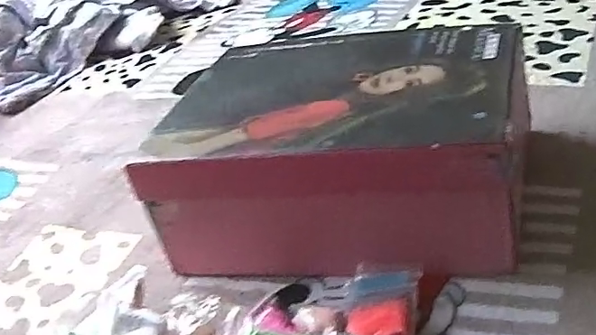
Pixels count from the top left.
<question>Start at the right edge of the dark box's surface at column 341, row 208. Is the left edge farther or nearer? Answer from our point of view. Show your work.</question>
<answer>Normal (right, down, forward): x=-0.31, y=0.54, z=-0.78
Result: farther</answer>
